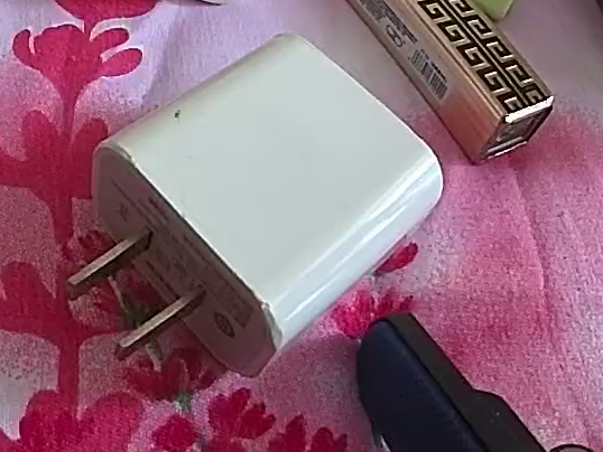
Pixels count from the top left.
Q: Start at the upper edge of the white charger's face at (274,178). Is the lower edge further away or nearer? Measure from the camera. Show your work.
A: Normal (right, down, forward): (0.28, -0.49, -0.83)
Result: nearer
